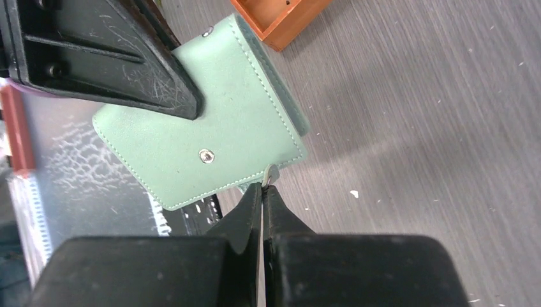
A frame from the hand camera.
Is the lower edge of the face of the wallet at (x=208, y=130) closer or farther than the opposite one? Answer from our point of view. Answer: farther
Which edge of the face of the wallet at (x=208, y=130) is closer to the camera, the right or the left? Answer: right
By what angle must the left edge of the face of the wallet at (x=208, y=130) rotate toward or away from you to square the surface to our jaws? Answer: turn it toward me by 10 degrees
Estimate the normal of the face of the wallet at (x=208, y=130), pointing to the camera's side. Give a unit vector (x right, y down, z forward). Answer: (-0.17, 0.42, -0.89)
